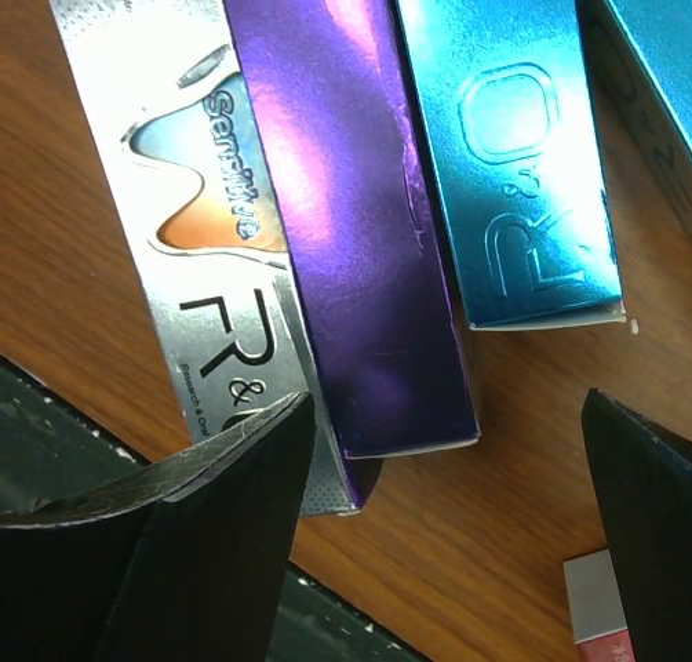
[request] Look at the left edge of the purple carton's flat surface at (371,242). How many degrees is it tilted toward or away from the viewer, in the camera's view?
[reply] 16 deg away from the viewer
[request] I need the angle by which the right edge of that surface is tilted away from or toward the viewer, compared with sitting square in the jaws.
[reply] 8 deg toward the viewer
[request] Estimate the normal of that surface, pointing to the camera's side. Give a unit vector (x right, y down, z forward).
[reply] x=-0.32, y=0.23, z=-0.92
